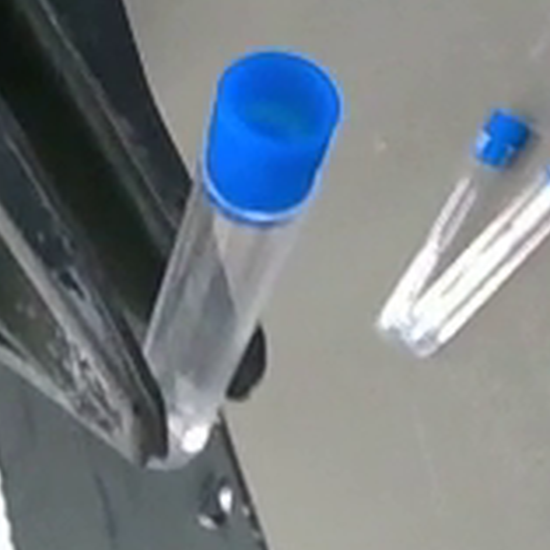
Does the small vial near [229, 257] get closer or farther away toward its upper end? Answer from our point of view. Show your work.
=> Ends: upper [295, 55]; lower [162, 462]
Axis, lower to upper (right, down, forward): x=0.19, y=-0.50, z=-0.85
Result: Closer
